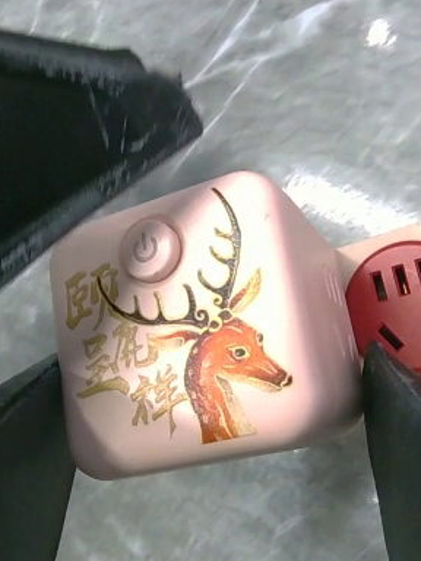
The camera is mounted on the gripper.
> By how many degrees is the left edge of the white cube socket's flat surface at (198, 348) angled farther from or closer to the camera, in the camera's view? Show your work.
Normal (right, down, forward): [-0.34, -0.15, -0.93]
Result: 21 degrees farther from the camera
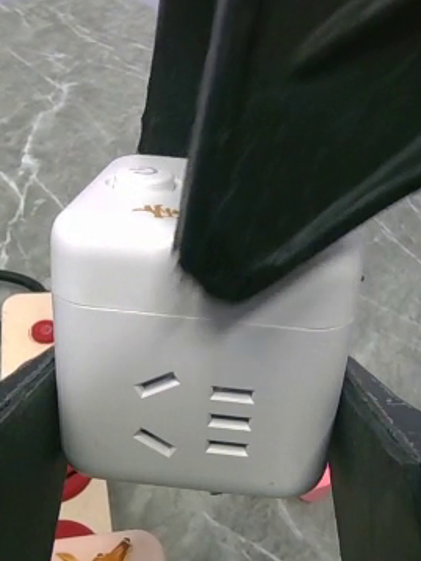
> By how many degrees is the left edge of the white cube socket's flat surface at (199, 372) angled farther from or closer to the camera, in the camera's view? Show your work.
Normal (right, down, forward): [-0.10, 0.40, -0.91]
Result: 8 degrees farther from the camera
